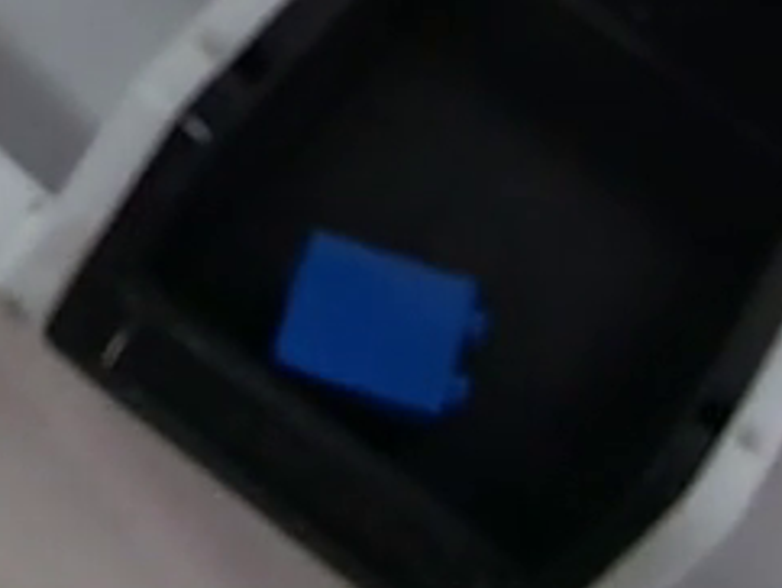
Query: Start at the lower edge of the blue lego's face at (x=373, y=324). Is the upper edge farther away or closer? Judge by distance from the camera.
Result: Farther away.
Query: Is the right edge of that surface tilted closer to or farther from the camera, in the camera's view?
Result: Farther from the camera.
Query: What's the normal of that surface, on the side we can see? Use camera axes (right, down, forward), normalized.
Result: [0.23, -0.26, -0.94]
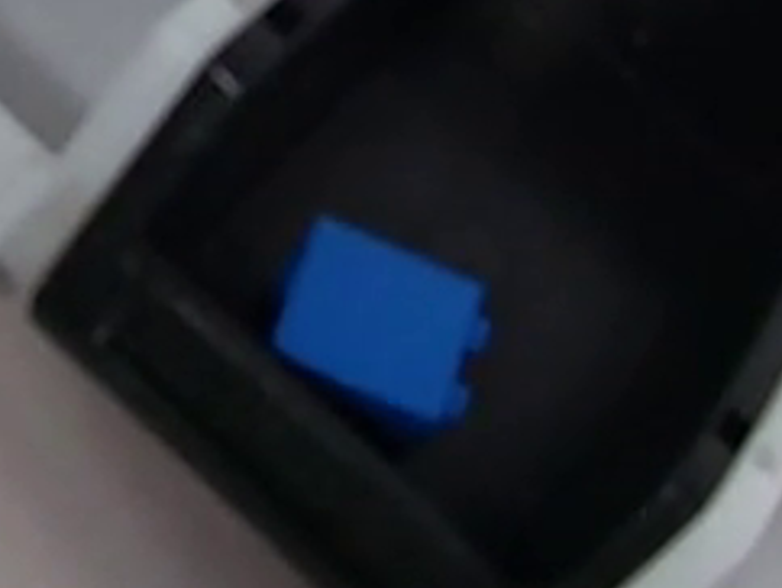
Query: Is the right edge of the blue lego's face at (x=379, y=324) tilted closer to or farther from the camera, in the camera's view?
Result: Farther from the camera.
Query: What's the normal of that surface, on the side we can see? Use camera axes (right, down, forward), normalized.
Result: [0.33, -0.32, -0.89]
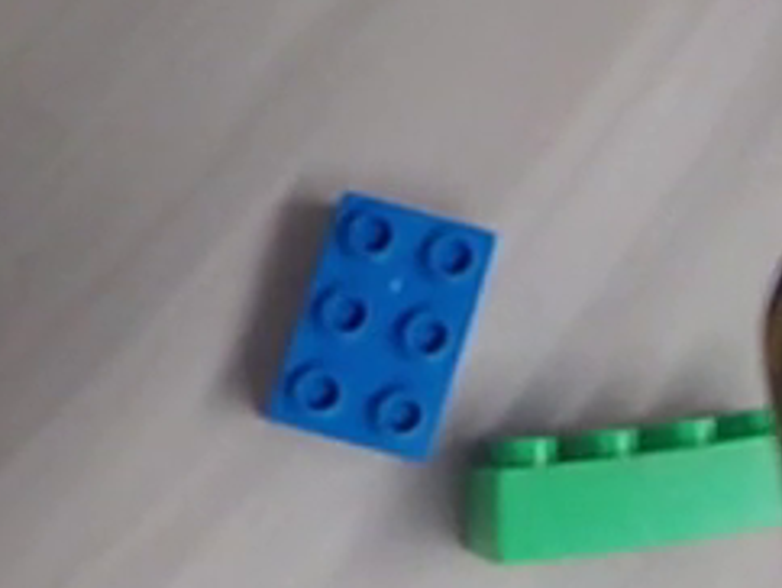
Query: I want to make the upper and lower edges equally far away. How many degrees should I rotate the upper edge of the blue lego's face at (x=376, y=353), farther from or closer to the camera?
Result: Turn it 2 deg closer to the camera.
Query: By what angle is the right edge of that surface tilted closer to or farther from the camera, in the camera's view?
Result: 7 deg farther from the camera.
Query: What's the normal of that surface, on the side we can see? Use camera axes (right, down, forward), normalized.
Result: [0.14, -0.09, -0.99]
